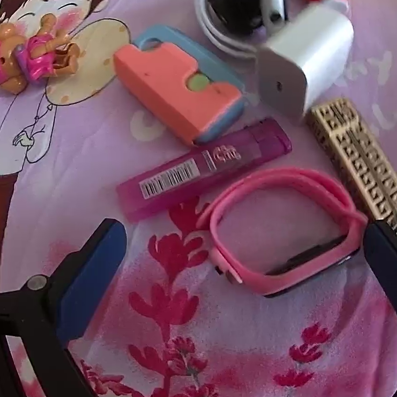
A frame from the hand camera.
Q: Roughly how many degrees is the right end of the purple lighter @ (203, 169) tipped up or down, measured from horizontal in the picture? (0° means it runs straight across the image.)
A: 25° up
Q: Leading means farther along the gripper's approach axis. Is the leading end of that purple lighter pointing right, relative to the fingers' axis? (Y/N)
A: Y
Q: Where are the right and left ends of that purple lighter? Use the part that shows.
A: (286, 131) and (120, 207)
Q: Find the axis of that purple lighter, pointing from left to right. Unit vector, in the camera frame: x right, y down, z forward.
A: (0.90, -0.42, -0.04)
